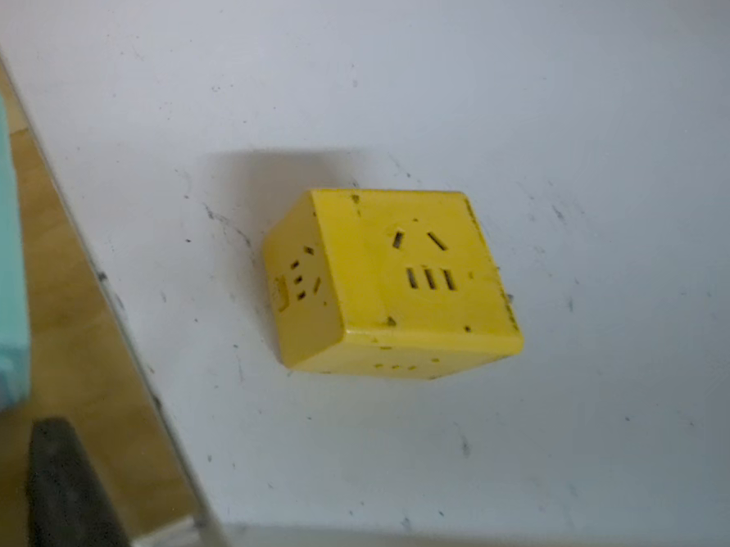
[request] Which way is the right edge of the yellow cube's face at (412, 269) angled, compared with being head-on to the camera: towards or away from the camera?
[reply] Away.
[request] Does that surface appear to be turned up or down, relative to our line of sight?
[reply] Up.
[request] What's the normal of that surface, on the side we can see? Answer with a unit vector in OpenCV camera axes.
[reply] x=0.42, y=-0.33, z=-0.85
